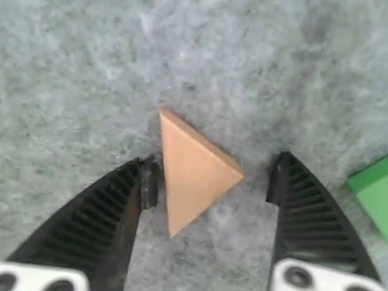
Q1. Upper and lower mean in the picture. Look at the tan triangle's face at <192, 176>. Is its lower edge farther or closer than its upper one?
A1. farther

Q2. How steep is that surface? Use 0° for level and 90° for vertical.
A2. 2°

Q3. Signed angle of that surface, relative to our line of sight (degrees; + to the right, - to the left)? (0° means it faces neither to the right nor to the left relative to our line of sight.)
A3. 0

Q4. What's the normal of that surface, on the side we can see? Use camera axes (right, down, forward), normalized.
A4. x=0.00, y=0.54, z=-0.84

